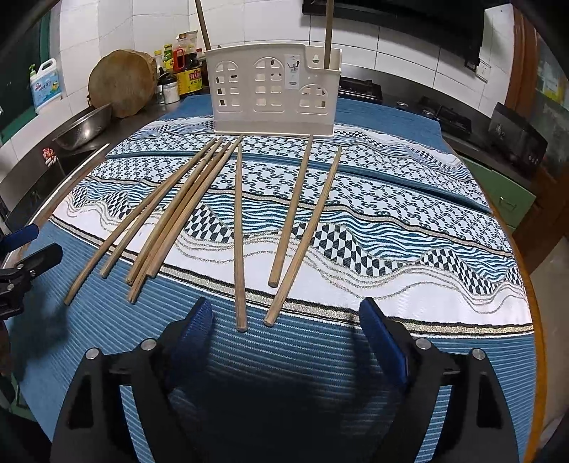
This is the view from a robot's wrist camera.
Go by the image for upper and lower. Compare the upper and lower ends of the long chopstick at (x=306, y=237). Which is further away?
upper
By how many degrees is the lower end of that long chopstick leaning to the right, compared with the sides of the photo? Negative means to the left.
-23
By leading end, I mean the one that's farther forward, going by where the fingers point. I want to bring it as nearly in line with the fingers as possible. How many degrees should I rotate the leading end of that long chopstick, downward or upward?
turn it down by 35°
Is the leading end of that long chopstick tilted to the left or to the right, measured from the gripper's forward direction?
right
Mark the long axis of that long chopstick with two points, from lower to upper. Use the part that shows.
(x=268, y=326) and (x=342, y=147)
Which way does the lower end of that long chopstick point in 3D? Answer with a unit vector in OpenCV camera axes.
[-0.36, 0.68, -0.64]
